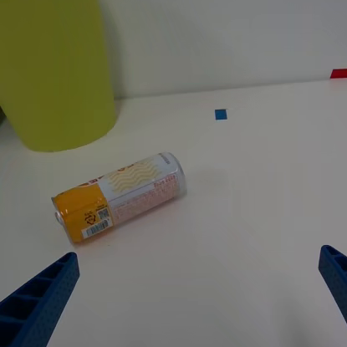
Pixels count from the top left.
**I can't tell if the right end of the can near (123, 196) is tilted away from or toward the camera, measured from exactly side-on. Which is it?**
away from the camera

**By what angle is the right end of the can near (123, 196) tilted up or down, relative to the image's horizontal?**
up by 25°

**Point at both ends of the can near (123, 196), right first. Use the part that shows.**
(182, 169) and (60, 226)

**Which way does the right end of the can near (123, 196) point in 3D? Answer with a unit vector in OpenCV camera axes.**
(0.85, -0.40, 0.34)

